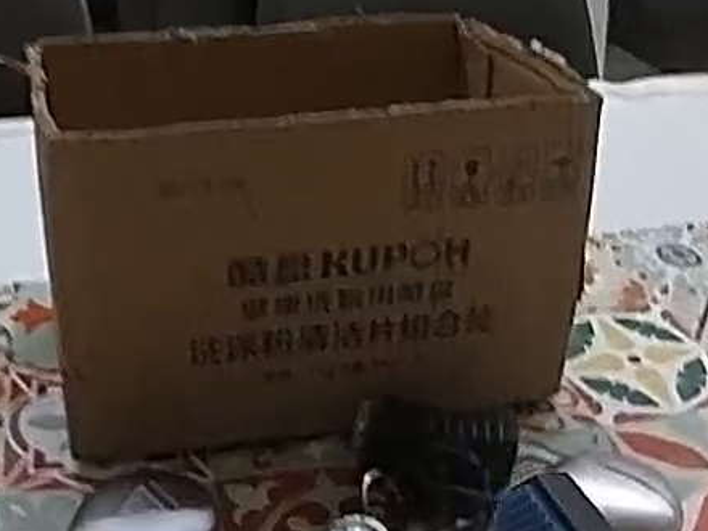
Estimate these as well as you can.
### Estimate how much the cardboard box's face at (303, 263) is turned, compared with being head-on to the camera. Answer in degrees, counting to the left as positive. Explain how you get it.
Normal (right, down, forward): (0.31, 0.46, -0.83)
Result: -17

